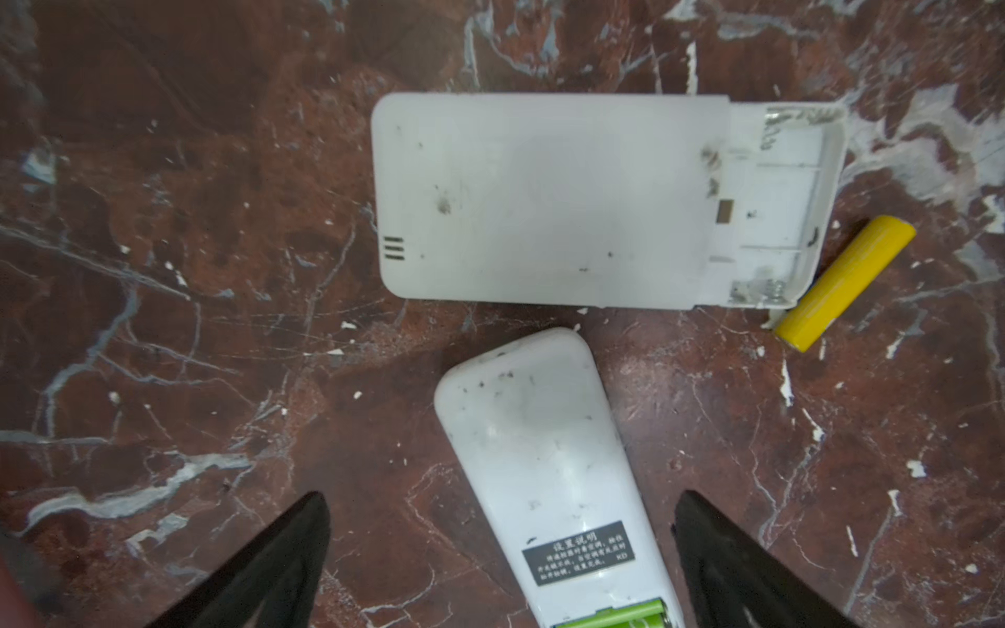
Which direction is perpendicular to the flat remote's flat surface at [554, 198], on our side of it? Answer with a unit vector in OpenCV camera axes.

(-0.05, 0.26, -0.96)

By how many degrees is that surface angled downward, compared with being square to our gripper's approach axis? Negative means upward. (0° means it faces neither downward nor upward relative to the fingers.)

-12

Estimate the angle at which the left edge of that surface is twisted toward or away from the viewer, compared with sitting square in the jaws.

Away from the viewer by 4°

